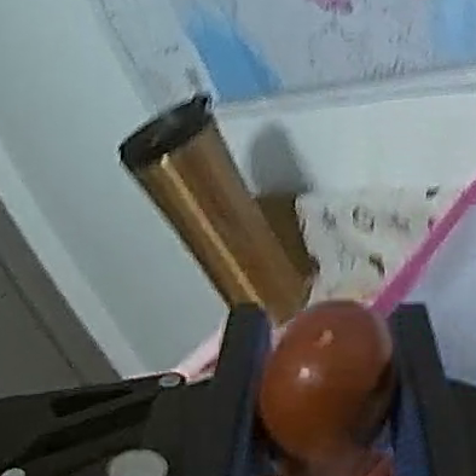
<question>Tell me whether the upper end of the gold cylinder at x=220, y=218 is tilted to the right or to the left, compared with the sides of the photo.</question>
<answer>to the left</answer>
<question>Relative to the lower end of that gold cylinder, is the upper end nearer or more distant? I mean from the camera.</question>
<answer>nearer</answer>
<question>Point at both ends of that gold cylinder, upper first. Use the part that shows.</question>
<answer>x=153, y=116 and x=289, y=319</answer>
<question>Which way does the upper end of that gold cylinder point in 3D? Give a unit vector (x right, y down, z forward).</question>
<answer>x=-0.50, y=-0.75, z=-0.43</answer>
